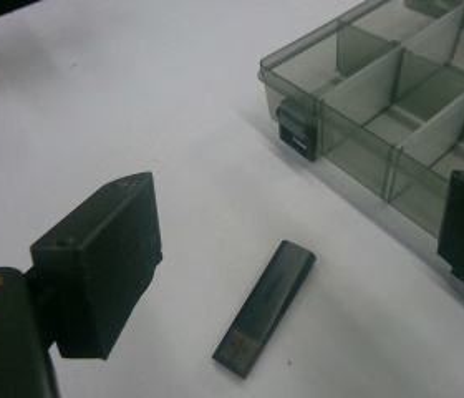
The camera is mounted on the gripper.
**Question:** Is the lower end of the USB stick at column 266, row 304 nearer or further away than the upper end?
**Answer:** Nearer

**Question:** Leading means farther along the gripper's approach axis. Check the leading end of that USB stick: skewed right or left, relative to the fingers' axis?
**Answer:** Right

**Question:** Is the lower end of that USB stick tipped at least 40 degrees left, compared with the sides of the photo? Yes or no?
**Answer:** No

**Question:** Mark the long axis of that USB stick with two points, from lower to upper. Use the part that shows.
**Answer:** column 229, row 369 and column 300, row 245

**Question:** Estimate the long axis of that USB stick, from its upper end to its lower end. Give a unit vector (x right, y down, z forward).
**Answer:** (-0.54, 0.75, -0.38)

